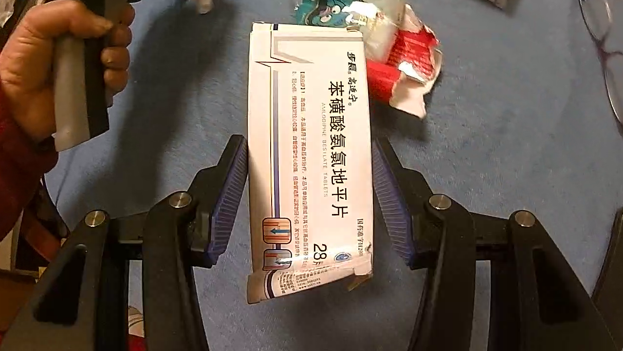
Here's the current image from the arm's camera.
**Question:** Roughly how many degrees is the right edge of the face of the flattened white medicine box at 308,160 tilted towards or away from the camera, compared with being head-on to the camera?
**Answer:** 5° away.

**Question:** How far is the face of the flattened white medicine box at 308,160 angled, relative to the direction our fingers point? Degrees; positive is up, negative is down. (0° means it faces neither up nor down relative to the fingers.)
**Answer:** 31

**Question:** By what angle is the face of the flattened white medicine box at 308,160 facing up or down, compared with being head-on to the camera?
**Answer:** 2° down.

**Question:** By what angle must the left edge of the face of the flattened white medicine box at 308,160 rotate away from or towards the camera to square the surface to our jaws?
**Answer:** Turn it 4° away from the camera.

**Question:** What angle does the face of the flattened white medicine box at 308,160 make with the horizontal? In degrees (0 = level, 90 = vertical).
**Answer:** 24°.

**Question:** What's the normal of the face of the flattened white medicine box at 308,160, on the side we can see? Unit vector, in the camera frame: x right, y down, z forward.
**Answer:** [0.10, 0.09, -0.99]

